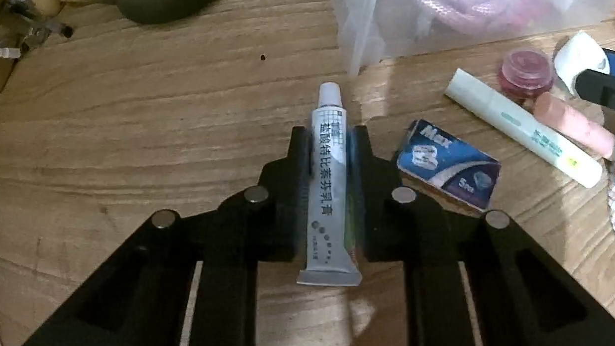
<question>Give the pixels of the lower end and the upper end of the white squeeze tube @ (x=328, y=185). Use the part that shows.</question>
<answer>(x=326, y=286) and (x=331, y=82)</answer>
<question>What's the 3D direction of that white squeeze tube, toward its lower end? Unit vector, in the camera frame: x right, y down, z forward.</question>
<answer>x=-0.05, y=0.97, z=-0.22</answer>
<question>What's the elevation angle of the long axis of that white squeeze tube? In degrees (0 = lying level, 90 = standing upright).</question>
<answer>3 degrees</answer>
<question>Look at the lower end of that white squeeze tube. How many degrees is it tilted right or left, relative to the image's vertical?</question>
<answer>left by 1 degree</answer>
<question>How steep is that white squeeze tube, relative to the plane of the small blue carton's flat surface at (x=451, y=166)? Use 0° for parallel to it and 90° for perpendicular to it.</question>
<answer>2 degrees</answer>
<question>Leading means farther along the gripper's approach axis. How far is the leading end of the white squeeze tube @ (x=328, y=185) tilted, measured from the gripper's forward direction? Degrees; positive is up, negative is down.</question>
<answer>41</answer>
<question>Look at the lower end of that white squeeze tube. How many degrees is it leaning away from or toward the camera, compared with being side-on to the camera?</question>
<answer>toward by 12 degrees</answer>
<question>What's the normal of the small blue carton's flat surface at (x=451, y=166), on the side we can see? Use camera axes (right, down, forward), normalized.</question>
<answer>x=0.01, y=-0.26, z=-0.97</answer>
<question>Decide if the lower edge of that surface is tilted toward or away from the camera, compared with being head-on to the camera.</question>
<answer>toward</answer>
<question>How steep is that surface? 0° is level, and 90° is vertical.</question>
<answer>1 degree</answer>
